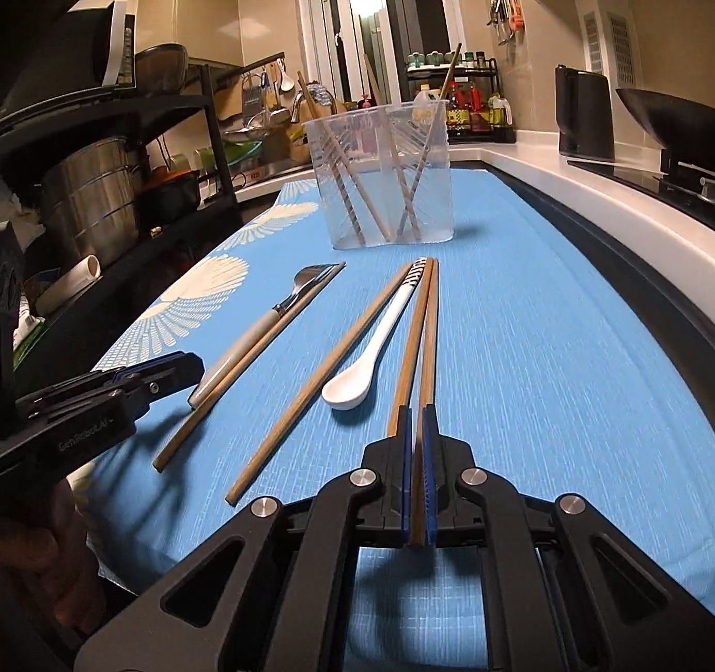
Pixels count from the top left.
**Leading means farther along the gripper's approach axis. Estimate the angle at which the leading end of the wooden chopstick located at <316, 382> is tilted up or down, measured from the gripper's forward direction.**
Up by 25°.

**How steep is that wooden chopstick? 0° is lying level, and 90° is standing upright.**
0°.

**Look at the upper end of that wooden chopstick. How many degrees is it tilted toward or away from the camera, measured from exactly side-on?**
Away by 38°.

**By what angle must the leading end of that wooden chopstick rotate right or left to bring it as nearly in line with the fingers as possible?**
Turn it left by 22°.

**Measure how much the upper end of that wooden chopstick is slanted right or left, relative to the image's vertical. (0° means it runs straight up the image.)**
Right by 37°.

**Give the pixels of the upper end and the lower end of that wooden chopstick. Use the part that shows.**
<411, 263> and <228, 503>

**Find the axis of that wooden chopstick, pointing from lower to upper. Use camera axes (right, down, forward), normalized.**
x=0.47, y=-0.59, z=0.65

